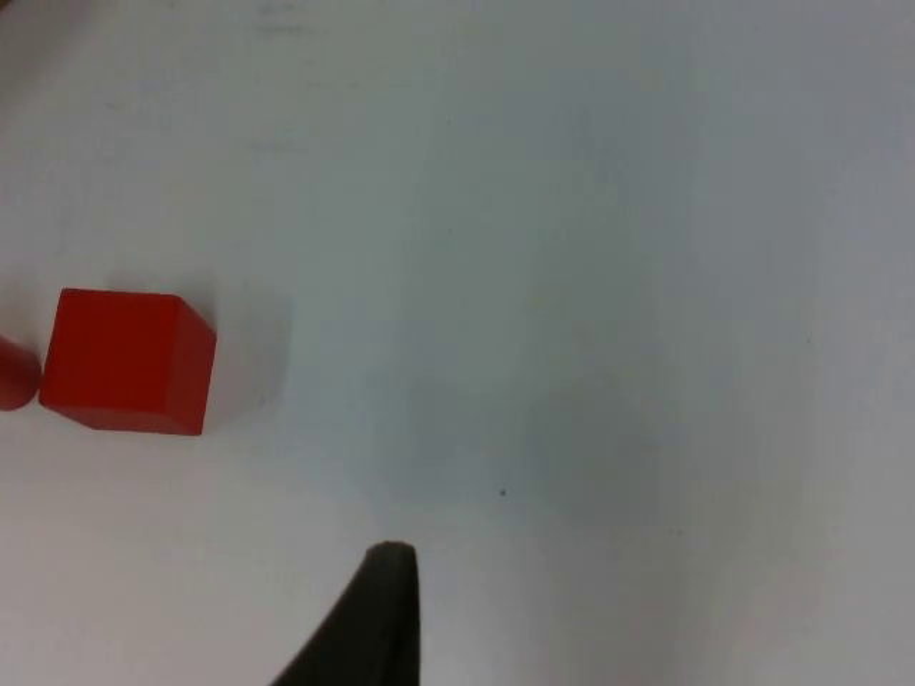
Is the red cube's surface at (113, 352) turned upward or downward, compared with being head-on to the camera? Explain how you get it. Normal (right, down, forward): (-0.01, -0.30, -0.95)
Result: upward
